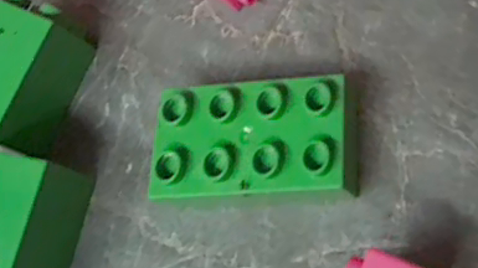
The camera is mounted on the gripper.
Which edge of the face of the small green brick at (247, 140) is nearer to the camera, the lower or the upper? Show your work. Normal (right, down, forward): (-0.36, -0.24, -0.90)
Result: Lower
